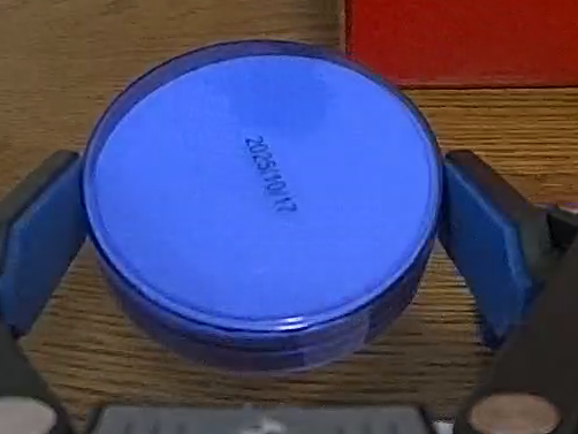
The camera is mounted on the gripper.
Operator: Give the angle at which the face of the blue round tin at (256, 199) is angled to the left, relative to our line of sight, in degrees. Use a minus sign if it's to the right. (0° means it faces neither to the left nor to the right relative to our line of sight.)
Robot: 2
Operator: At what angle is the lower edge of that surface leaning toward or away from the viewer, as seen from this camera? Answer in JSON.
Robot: {"direction": "toward", "degrees": 35}
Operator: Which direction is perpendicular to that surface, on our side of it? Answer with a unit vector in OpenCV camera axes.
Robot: [0.00, -0.55, -0.83]
